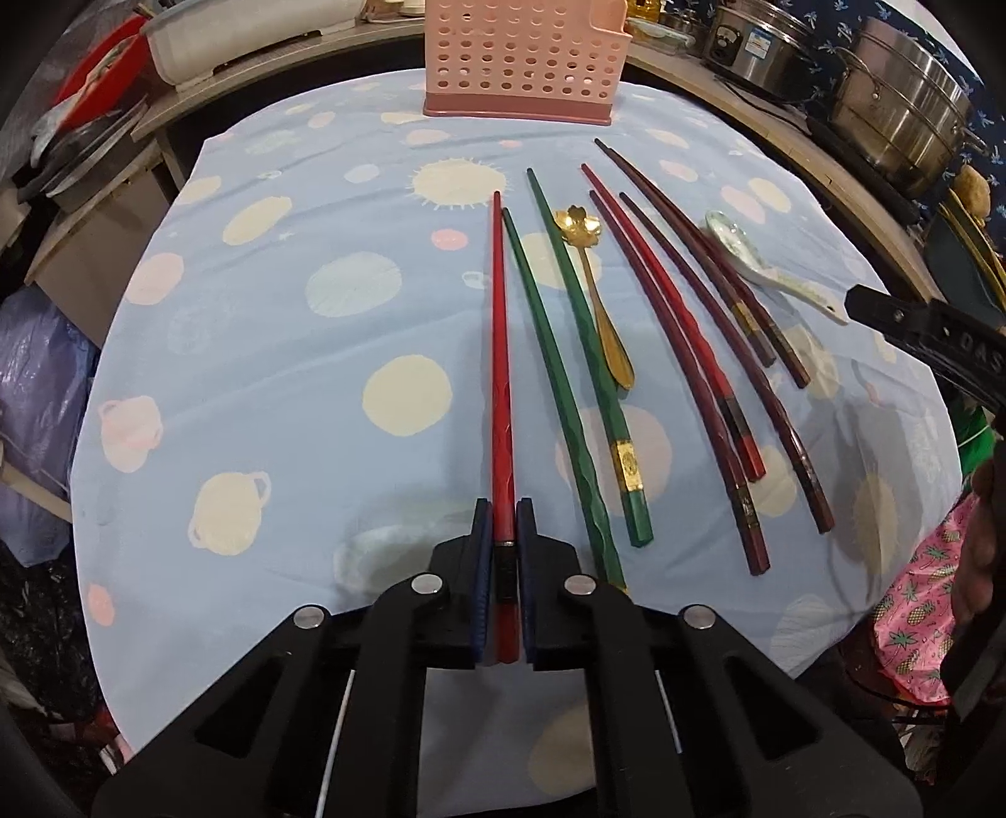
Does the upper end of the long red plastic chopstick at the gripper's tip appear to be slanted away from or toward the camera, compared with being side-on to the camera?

Away from the camera.

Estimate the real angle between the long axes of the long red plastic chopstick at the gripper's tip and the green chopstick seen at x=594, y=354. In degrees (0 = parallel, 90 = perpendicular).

8 degrees.

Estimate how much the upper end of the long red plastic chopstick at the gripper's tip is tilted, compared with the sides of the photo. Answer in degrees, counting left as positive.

1

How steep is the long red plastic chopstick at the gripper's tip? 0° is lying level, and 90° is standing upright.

5 degrees.

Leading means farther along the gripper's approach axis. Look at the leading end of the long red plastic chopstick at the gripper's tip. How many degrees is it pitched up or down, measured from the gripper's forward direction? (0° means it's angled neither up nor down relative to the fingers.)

44 degrees up.

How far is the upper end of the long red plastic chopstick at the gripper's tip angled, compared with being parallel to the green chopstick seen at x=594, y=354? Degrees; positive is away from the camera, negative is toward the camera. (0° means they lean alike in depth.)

5

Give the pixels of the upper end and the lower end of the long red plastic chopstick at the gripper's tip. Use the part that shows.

x=496, y=191 and x=508, y=662

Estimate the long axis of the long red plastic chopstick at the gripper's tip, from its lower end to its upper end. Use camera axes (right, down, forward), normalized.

x=-0.02, y=-0.86, z=0.51

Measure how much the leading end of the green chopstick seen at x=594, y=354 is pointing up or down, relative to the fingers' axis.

48 degrees up.

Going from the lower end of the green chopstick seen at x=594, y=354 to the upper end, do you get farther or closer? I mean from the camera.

Farther.

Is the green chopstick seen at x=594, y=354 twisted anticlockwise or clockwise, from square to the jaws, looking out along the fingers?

Anticlockwise.

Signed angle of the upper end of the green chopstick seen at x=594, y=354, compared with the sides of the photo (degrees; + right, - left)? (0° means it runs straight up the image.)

-17

